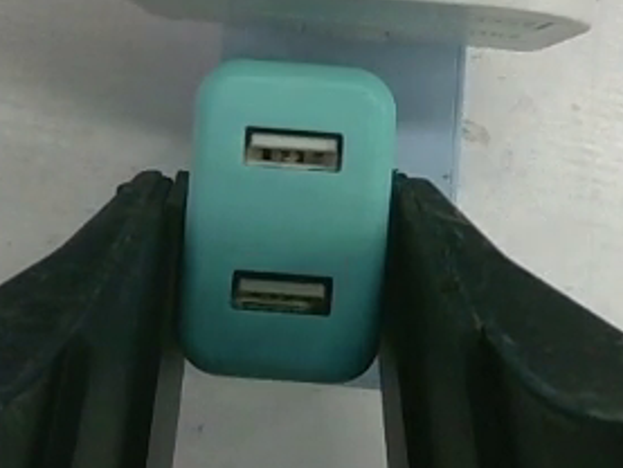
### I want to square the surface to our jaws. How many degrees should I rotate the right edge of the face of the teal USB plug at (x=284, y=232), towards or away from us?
Turn it towards us by 1 degree

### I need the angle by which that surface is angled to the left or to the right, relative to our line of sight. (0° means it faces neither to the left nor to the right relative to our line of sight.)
To the right by 1 degree

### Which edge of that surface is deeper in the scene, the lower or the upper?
The lower edge

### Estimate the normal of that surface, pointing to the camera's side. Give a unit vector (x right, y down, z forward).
[0.04, 0.21, -0.98]

